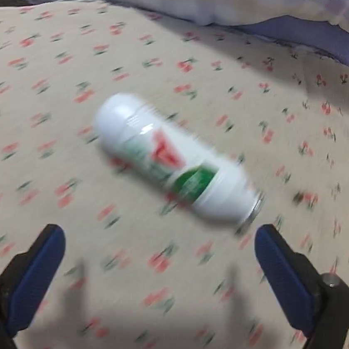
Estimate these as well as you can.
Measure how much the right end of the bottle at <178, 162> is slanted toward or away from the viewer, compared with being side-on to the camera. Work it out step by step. Ends: right <255, 217>; left <100, 107>
Axis, left to right (right, down, forward): (0.81, 0.58, 0.00)
Result: toward by 1 deg
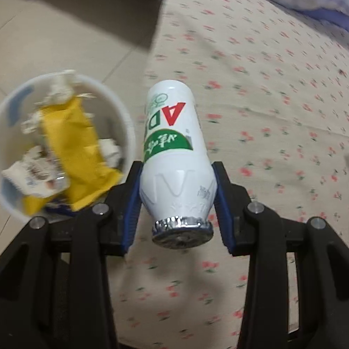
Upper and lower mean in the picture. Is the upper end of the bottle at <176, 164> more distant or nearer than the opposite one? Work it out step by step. Ends: upper <168, 80>; lower <183, 248>
Axis, lower to upper (right, down, forward): (-0.07, -0.86, 0.50)
Result: more distant
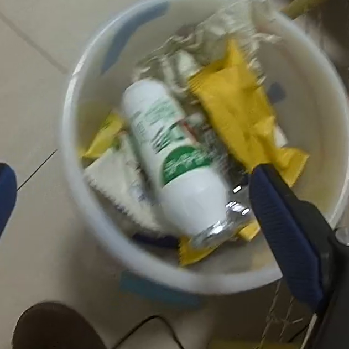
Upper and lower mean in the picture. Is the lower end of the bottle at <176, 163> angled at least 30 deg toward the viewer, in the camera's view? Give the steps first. Ends: lower <215, 245>; upper <136, 81>
Axis, upper to lower (right, down, forward): (0.40, 0.86, -0.32)
Result: no
